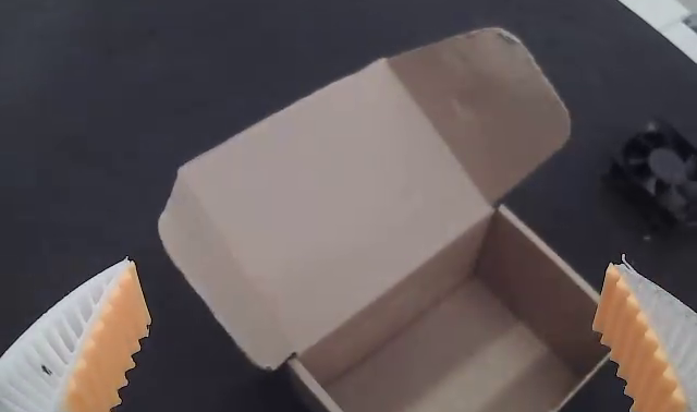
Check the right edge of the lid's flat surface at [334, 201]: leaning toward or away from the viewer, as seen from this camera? Away from the viewer.
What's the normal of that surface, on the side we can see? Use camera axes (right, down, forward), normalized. [0.28, -0.24, -0.93]
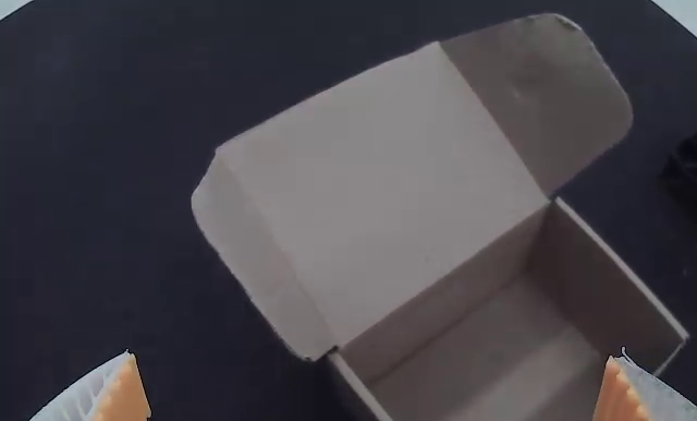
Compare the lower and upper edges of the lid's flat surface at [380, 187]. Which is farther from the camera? The upper edge.
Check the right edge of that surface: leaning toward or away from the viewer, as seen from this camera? Away from the viewer.
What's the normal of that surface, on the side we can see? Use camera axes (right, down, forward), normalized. [0.22, -0.25, -0.94]
